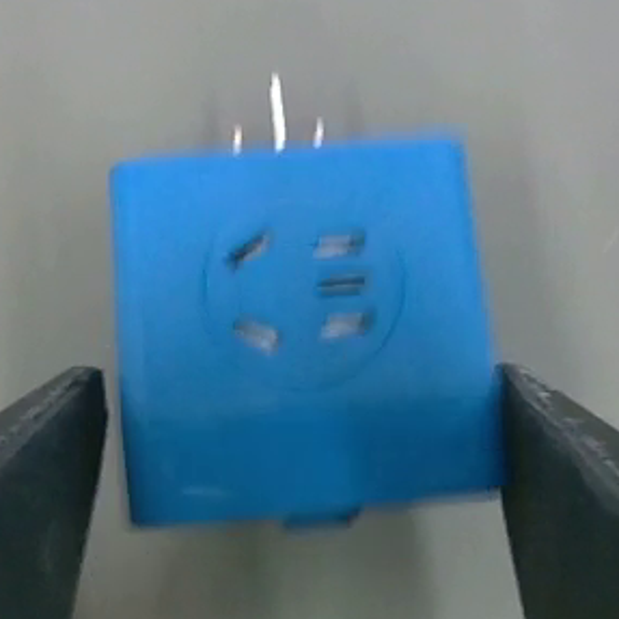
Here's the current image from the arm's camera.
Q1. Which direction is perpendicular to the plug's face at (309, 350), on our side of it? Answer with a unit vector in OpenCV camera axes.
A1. [0.04, -0.18, -0.98]

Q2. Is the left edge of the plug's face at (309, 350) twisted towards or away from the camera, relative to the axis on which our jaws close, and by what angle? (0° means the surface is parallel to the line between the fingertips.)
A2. 2 degrees towards

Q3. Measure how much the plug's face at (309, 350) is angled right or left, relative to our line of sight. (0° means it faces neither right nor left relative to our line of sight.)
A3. 3 degrees right

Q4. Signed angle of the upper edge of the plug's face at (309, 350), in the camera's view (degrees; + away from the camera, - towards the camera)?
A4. 8

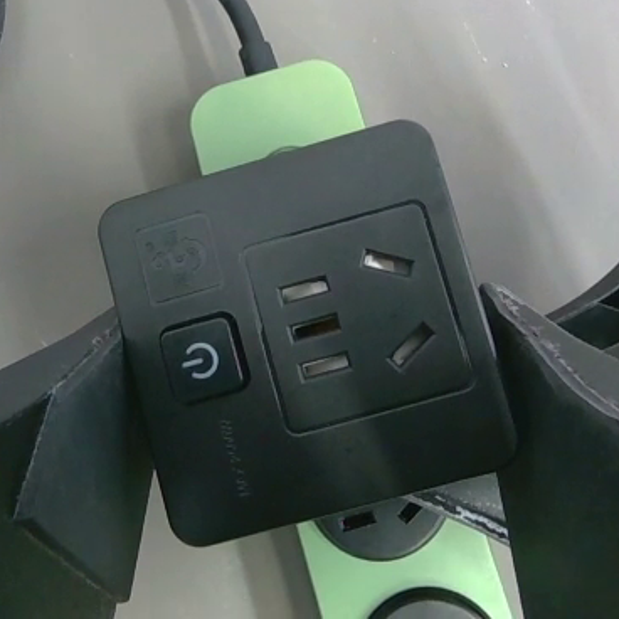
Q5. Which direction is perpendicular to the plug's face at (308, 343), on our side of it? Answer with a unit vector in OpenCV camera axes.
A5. [-0.01, 0.05, -1.00]

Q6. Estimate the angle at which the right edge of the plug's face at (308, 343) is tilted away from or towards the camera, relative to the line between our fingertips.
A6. 2 degrees away

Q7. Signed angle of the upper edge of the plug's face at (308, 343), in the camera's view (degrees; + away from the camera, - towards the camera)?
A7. -6

